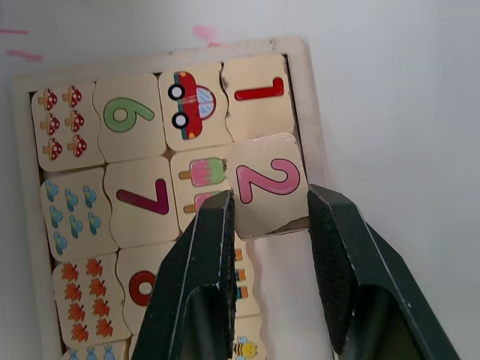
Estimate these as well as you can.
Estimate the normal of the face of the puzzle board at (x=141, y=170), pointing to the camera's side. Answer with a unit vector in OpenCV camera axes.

[0.00, -0.03, -1.00]

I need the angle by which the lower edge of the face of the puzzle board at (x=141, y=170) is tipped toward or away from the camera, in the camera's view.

toward the camera by 4°

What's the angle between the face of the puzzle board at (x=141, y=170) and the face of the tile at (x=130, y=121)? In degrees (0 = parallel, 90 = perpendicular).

1°

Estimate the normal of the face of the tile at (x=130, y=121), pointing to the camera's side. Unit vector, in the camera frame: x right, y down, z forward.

[0.01, -0.05, -1.00]

